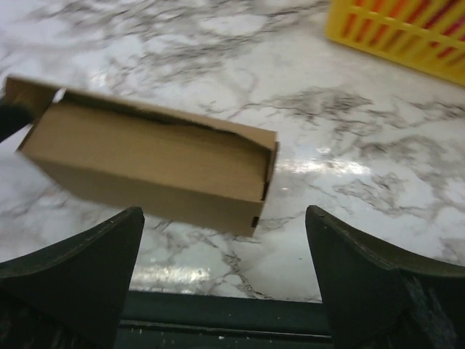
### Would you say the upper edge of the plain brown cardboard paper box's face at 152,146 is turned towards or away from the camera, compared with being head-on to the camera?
Away.

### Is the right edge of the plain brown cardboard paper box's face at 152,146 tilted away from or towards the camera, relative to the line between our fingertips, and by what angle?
Away by 1°.

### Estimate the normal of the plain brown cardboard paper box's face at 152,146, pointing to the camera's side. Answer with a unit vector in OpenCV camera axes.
x=0.00, y=-0.27, z=-0.96

